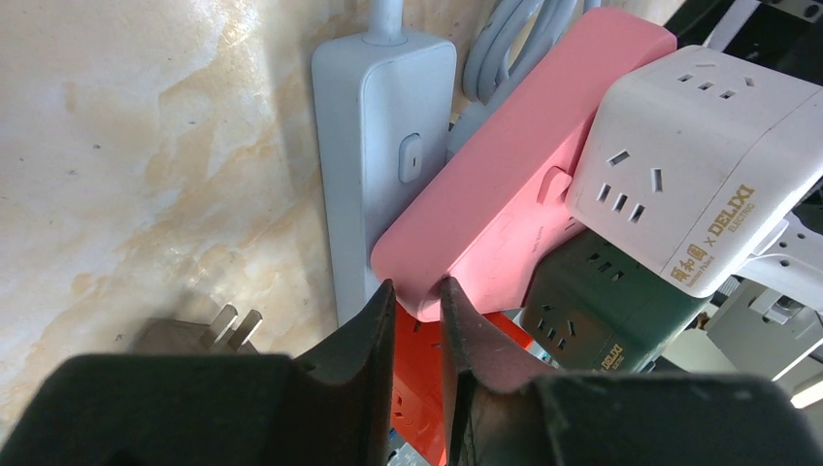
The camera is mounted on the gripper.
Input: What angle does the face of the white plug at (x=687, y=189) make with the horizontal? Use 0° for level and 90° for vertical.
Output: 85 degrees
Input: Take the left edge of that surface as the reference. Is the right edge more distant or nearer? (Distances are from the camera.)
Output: nearer
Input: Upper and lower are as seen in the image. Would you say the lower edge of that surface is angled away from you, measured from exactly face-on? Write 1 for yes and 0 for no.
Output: 1
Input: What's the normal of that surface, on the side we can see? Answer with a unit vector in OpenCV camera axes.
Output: x=-0.76, y=0.43, z=-0.49
